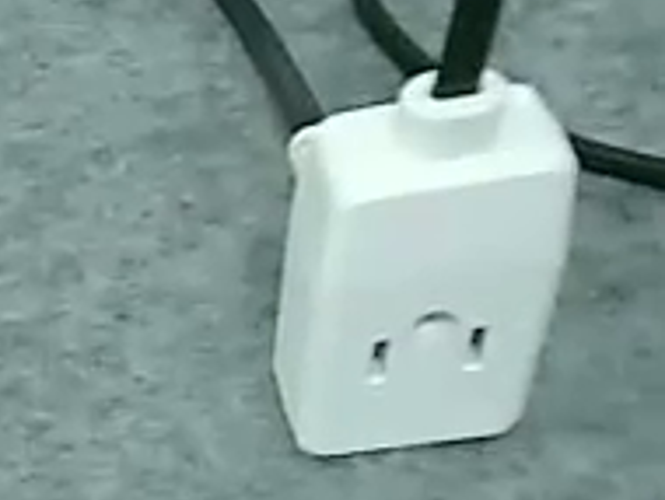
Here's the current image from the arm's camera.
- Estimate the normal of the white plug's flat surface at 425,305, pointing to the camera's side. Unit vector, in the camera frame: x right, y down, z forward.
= (0.27, 0.60, -0.75)
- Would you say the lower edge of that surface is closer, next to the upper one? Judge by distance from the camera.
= nope
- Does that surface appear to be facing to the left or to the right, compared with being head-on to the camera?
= to the right
